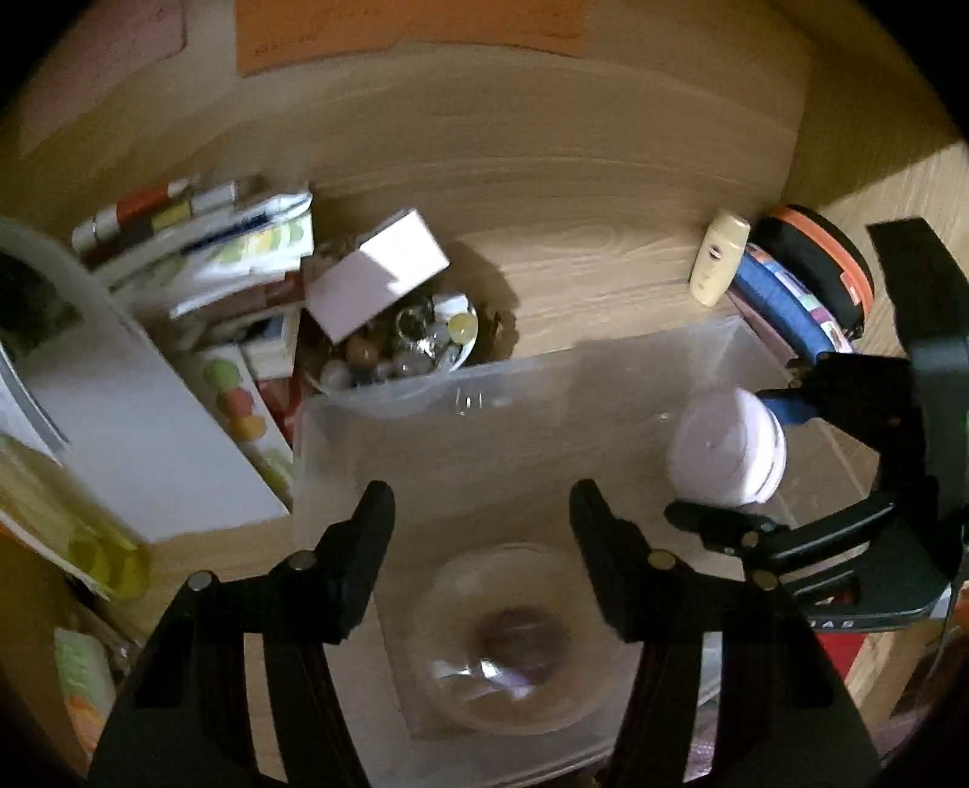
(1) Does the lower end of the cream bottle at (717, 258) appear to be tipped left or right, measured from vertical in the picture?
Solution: left
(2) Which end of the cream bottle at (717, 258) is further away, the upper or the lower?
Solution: lower
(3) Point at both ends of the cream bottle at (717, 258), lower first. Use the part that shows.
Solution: (699, 302) and (733, 213)
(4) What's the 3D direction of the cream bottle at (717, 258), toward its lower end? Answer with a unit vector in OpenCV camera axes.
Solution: (-0.02, 0.64, 0.77)
